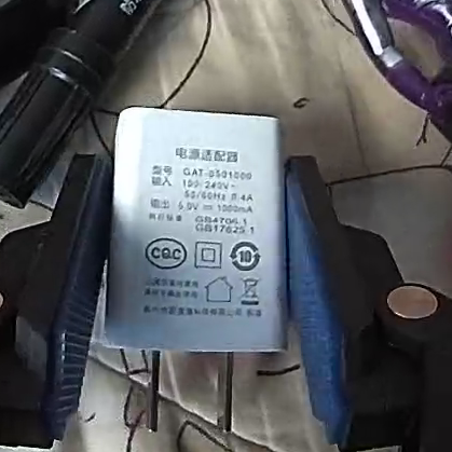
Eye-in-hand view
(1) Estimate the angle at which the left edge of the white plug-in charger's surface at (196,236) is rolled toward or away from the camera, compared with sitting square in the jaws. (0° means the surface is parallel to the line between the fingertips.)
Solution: toward the camera by 6°
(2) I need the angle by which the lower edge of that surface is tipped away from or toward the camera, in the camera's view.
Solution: toward the camera by 7°
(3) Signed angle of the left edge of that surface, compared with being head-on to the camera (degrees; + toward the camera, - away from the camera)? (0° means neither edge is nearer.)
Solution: 8
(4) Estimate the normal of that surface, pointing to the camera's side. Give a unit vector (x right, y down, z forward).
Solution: (0.17, -0.13, -0.98)
